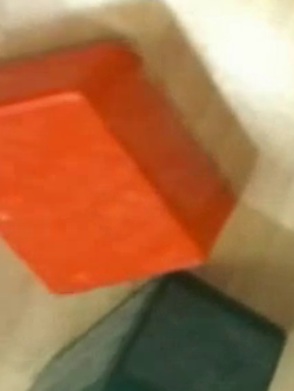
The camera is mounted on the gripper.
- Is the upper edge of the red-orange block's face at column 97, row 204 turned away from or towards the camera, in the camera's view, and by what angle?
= Towards the camera by 32 degrees
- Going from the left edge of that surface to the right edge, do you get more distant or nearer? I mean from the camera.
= Nearer
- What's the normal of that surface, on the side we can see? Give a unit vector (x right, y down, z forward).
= (-0.27, 0.50, -0.82)
